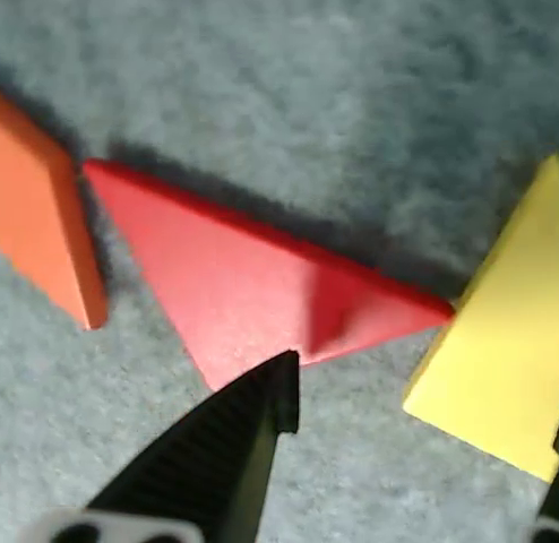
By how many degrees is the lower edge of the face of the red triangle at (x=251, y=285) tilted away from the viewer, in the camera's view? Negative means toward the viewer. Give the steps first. Normal (right, down, forward): [-0.28, 0.35, -0.89]
Result: 23
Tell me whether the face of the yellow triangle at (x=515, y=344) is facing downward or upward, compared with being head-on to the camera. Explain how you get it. Normal (right, down, forward): [-0.29, 0.37, -0.88]
Result: Down.
